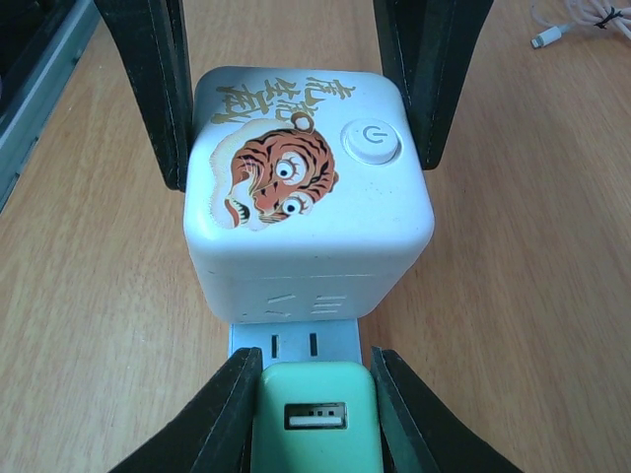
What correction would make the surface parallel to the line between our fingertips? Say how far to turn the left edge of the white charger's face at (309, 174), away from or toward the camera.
turn it away from the camera by 6°

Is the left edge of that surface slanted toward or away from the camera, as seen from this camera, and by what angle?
toward the camera by 7°

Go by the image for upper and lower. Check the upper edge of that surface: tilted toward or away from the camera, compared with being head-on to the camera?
away from the camera

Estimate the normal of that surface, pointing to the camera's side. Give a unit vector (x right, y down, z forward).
x=0.11, y=-0.47, z=-0.88

